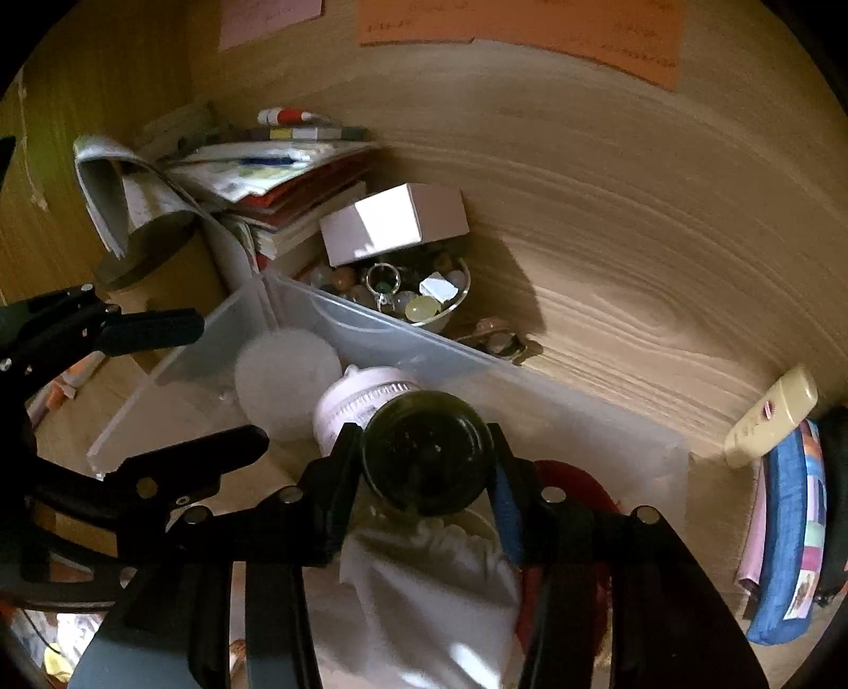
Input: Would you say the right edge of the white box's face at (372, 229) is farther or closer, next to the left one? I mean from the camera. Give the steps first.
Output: Normal (right, down, forward): [-0.48, 0.40, -0.78]
Result: closer
